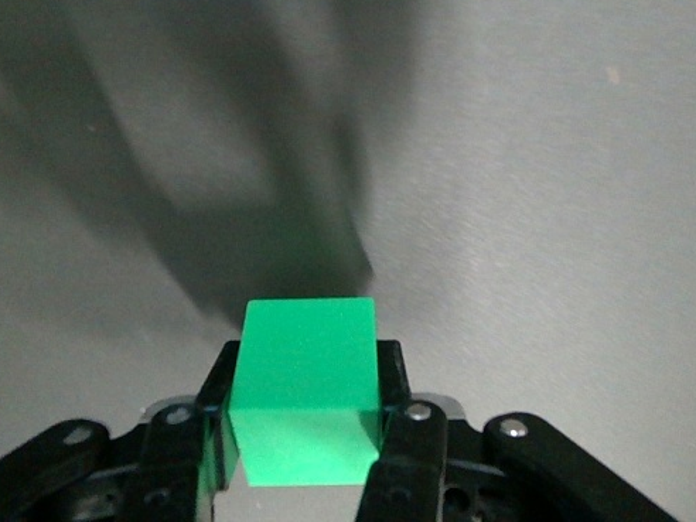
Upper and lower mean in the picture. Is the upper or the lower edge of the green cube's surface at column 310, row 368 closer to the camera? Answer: the lower edge
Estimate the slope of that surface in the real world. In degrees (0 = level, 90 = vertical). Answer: 89 deg
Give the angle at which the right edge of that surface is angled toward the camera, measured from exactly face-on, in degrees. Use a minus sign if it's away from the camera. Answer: 3
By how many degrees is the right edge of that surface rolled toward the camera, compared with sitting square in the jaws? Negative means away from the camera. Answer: -1
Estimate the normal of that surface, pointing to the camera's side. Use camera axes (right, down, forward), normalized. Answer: x=0.01, y=-0.71, z=-0.70
